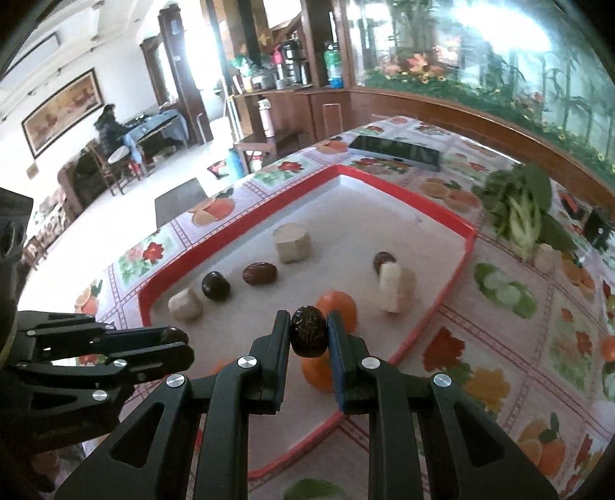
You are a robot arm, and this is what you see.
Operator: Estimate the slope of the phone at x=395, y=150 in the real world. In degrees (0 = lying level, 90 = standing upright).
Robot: 1°.
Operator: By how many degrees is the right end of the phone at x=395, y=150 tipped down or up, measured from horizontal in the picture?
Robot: 13° down.
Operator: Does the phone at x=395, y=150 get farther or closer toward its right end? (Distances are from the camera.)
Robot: Closer.
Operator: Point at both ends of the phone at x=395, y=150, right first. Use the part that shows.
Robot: x=441, y=162 and x=349, y=141
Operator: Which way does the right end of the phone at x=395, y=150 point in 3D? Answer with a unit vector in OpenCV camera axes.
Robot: (0.85, 0.32, -0.42)
